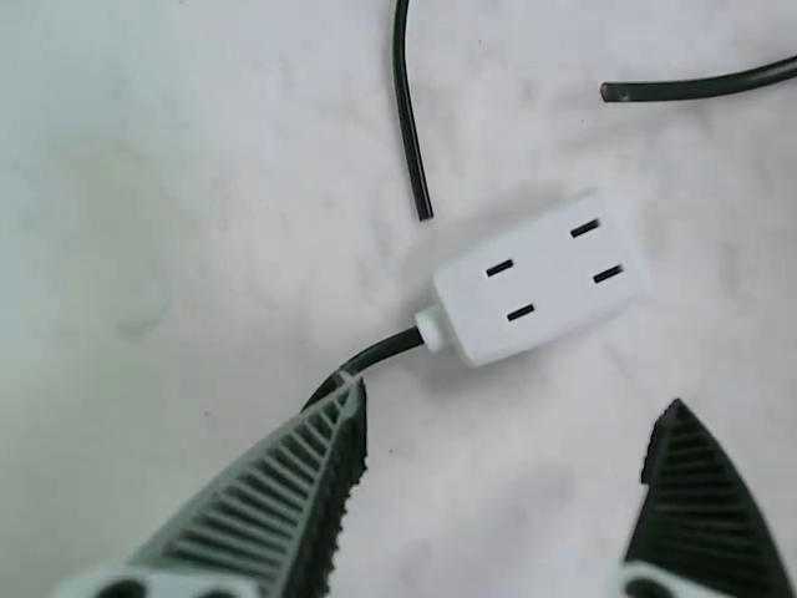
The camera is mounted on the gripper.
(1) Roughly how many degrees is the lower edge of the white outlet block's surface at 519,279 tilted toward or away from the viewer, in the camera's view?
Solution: toward by 4°
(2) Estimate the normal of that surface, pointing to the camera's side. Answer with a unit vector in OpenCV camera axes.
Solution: x=-0.16, y=-0.04, z=-0.99
